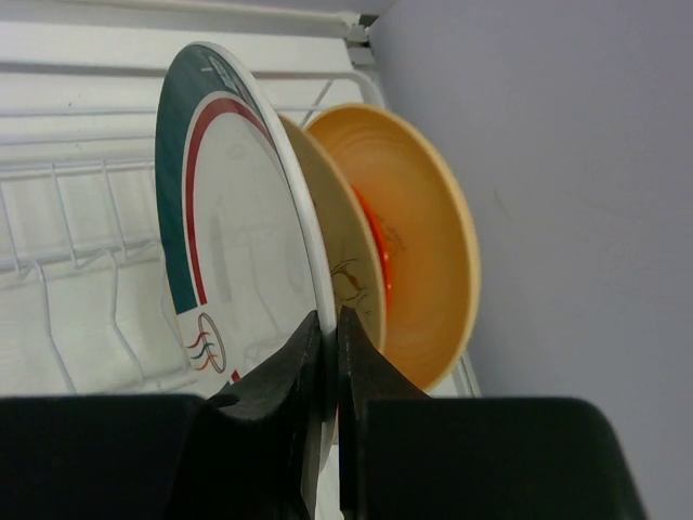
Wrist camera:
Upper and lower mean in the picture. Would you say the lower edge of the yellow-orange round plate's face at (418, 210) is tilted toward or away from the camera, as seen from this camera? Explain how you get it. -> Normal (right, down, forward): (-0.83, 0.20, -0.53)
Result: Away from the camera
